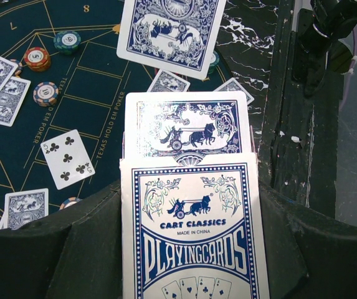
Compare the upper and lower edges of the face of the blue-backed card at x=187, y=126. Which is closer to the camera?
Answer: the lower edge
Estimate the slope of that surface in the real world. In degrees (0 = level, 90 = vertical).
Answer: 5 degrees
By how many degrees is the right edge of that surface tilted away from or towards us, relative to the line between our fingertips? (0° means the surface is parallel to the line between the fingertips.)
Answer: away from us by 2 degrees
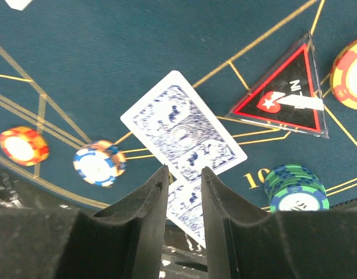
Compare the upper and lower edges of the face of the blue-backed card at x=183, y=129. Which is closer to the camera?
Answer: the upper edge
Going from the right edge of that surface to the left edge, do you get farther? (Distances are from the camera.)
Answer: yes
